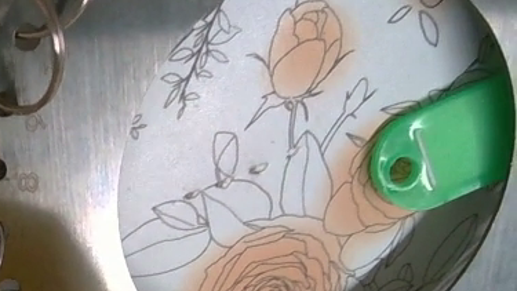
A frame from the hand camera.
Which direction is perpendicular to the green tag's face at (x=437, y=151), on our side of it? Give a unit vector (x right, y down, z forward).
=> [0.31, 0.23, -0.92]
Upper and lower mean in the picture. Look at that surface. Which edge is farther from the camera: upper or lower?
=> lower
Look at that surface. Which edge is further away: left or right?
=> right
